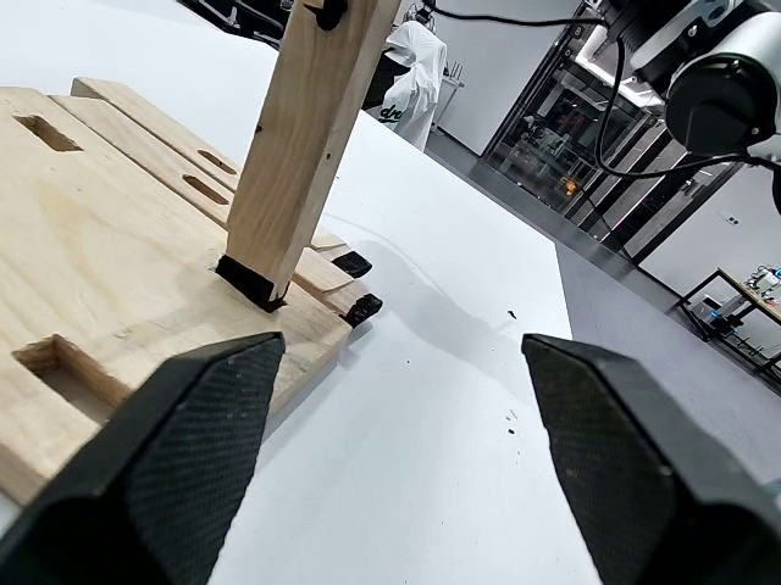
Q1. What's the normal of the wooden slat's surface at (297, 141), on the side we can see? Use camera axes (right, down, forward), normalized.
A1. (-0.18, 0.23, -0.96)

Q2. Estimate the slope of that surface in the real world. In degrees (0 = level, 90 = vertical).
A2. 76°

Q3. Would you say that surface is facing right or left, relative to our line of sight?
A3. left

